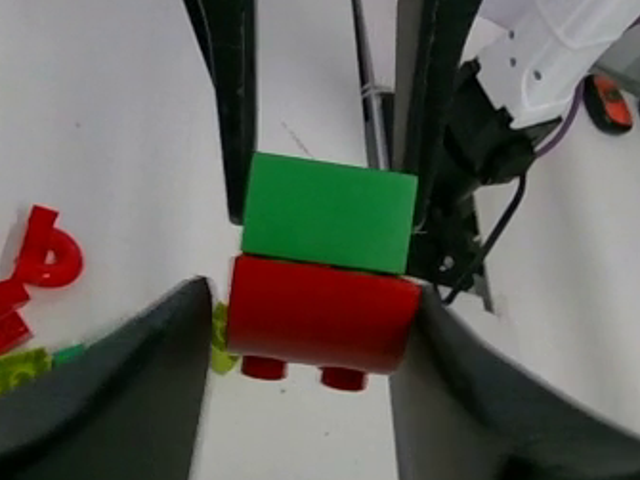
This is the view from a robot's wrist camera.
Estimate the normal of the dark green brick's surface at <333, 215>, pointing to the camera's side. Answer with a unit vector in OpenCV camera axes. x=0.08, y=0.06, z=-1.00
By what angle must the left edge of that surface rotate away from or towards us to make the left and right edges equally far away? Turn it away from us by 6°
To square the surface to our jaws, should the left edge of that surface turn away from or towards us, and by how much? Turn it away from us by 6°
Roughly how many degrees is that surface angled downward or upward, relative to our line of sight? Downward by 1°
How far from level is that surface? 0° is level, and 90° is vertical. 43°
